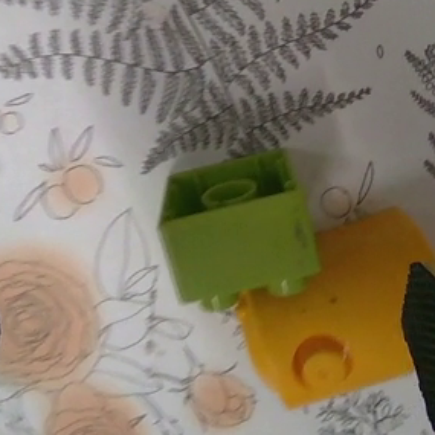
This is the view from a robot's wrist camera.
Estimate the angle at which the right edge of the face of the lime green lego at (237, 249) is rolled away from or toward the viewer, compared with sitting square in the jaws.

Toward the viewer by 2°.

